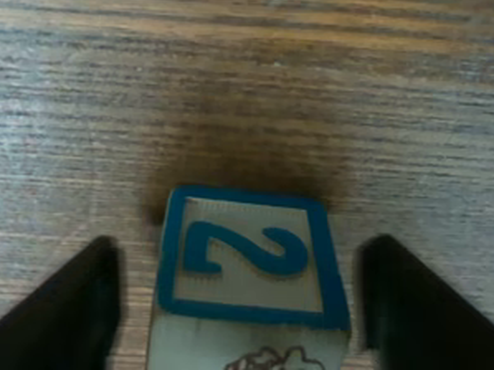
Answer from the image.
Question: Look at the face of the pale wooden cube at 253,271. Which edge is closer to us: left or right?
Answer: left

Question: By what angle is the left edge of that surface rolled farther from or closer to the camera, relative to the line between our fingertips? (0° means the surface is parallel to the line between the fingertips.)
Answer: closer by 6 degrees

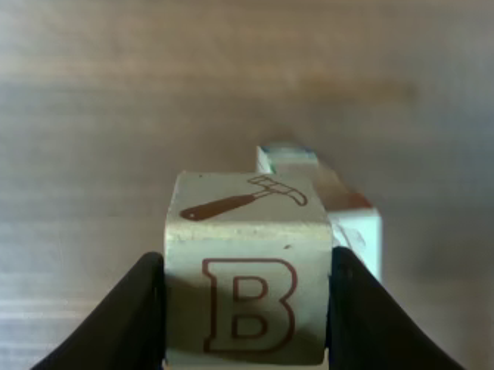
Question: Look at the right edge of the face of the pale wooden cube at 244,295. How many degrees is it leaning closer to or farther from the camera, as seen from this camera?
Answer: farther by 2 degrees

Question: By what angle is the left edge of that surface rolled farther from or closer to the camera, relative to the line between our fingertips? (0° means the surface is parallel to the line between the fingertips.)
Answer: closer by 2 degrees

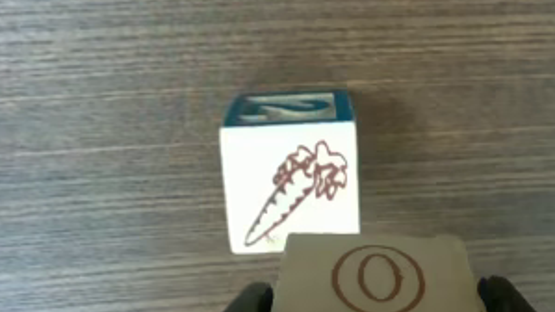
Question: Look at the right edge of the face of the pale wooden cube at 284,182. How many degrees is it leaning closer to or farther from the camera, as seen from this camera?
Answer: closer by 5 degrees

